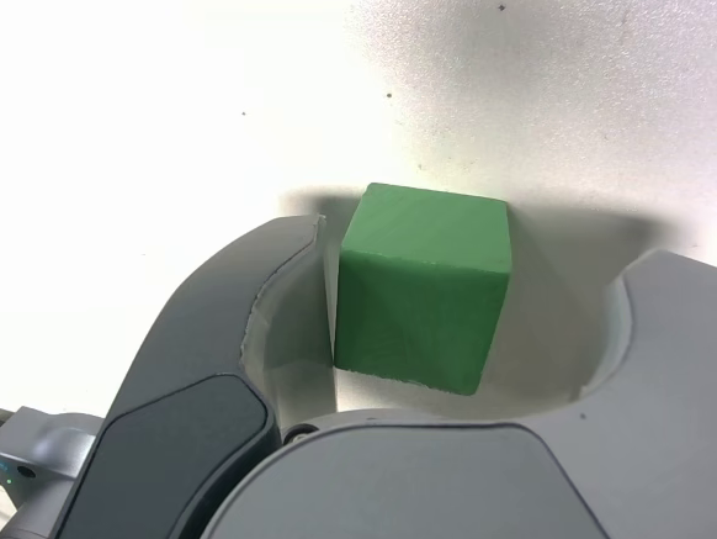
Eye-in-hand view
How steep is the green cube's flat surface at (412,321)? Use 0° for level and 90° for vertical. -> 7 degrees
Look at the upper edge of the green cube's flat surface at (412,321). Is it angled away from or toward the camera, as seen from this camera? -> toward
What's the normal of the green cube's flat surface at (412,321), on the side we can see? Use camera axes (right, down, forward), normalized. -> [-0.17, 0.44, -0.88]
